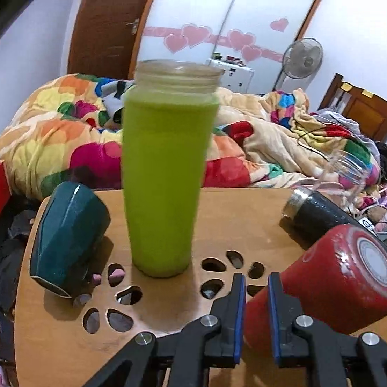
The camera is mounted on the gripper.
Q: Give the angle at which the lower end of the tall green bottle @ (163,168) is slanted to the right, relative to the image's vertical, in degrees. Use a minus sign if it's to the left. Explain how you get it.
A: Ends: lower (162,277); upper (182,61)
Result: -5
